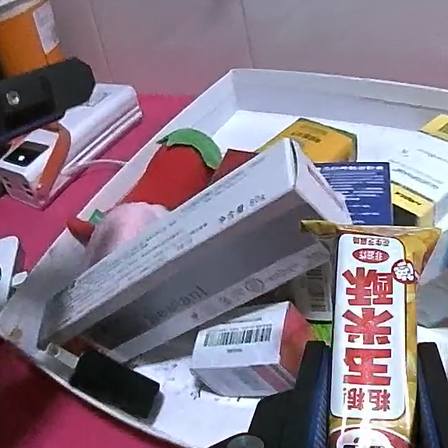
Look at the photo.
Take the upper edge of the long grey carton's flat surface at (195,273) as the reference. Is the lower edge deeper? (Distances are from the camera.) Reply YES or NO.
YES

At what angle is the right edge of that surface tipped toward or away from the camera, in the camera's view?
4 degrees toward

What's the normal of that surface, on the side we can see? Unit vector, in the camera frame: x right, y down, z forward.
x=-0.02, y=0.72, z=-0.70

